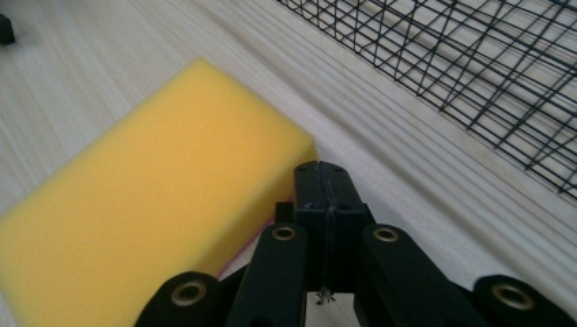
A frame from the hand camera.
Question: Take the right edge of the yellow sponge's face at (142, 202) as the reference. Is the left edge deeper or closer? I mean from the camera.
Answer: deeper

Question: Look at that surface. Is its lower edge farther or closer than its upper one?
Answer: closer

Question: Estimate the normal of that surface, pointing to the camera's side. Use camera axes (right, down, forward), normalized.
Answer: x=-0.11, y=-0.40, z=-0.91

